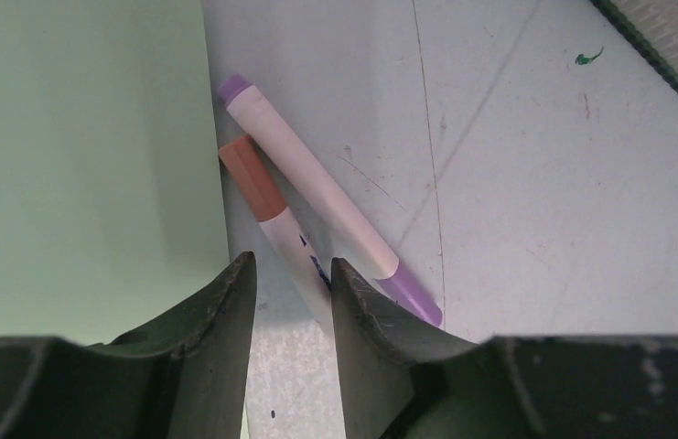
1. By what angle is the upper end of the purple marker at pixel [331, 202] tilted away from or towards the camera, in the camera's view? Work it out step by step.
Ends: upper [226, 81]; lower [437, 327]
Axis, lower to upper (right, down, forward): [-0.62, -0.73, -0.29]
Result: 17 degrees towards
